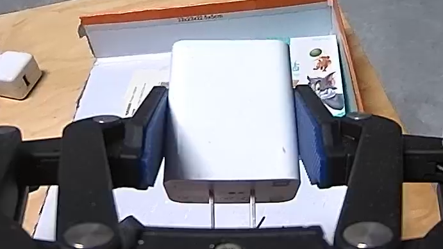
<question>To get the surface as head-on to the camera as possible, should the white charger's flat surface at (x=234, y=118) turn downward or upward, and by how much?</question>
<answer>turn it down by 29 deg</answer>
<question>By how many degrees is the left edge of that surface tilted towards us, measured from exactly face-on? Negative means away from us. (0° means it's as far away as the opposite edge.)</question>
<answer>-1</answer>
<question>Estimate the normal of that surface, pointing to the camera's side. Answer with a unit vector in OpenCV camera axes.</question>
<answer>x=-0.03, y=-0.48, z=-0.88</answer>
